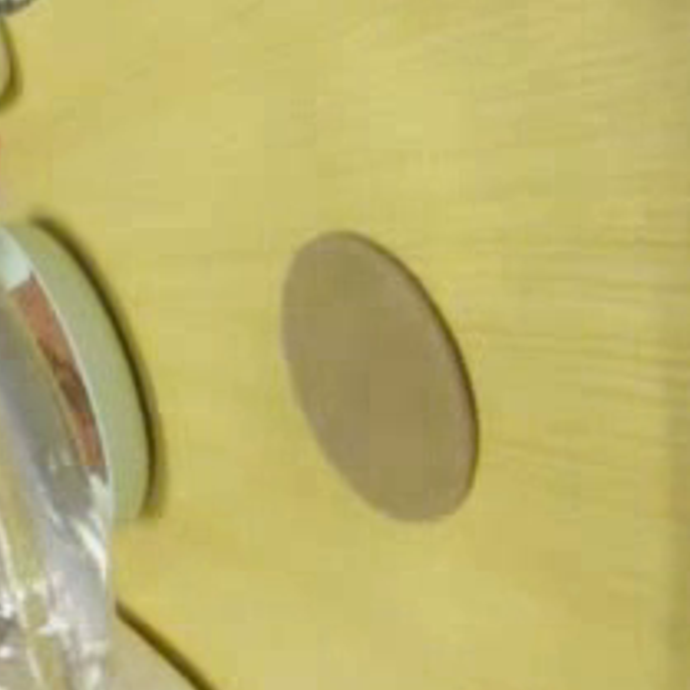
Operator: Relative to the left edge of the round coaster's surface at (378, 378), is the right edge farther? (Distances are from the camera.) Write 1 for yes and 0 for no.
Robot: 0
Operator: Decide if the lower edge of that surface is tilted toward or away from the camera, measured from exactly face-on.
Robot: Away from the camera.
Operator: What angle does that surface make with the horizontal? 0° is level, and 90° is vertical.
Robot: 0°.
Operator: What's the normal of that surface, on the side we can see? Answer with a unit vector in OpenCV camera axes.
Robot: x=-0.80, y=0.30, z=-0.51
